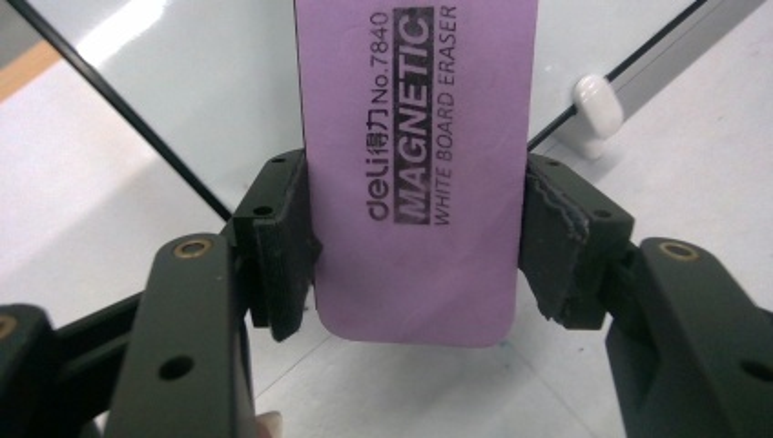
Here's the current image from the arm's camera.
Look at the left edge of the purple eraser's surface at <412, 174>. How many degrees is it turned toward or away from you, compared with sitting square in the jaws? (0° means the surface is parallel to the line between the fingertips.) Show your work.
Normal (right, down, forward): [-0.10, 0.26, -0.96]
Line between the fingertips: [1.00, 0.00, 0.00]
Result: 6 degrees away.
